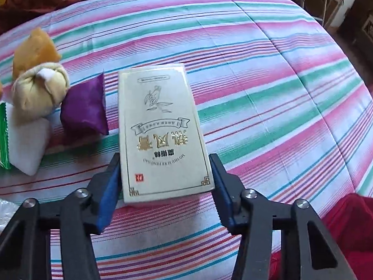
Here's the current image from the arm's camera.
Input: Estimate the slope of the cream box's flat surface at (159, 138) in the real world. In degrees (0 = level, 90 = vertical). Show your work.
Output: Normal (right, down, forward): x=0.12, y=-0.35, z=-0.93
Up: x=0.12, y=-0.34, z=-0.93
Result: 1 deg
